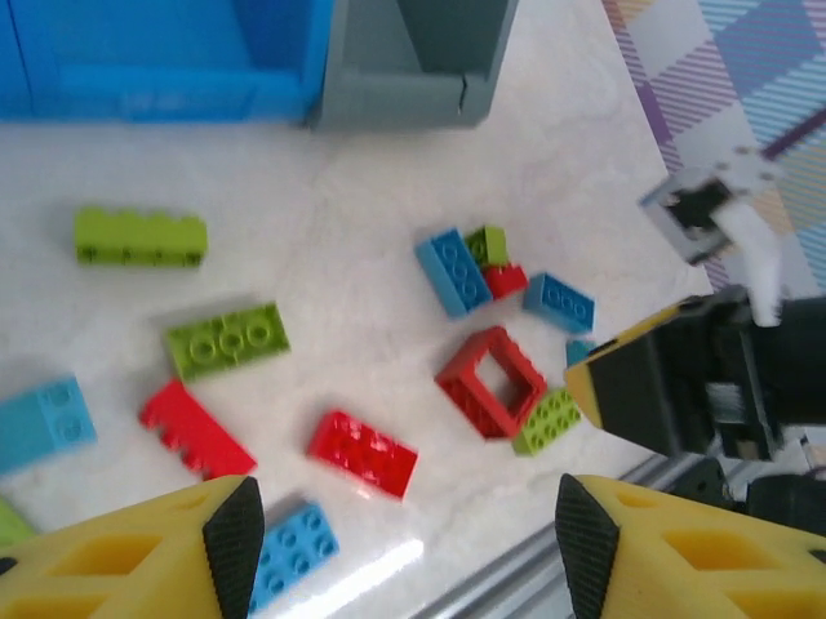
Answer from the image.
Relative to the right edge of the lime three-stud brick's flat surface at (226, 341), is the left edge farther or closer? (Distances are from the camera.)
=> closer
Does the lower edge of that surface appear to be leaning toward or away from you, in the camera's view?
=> toward me
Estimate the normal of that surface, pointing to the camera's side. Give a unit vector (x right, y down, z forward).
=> (0.53, -0.20, -0.82)
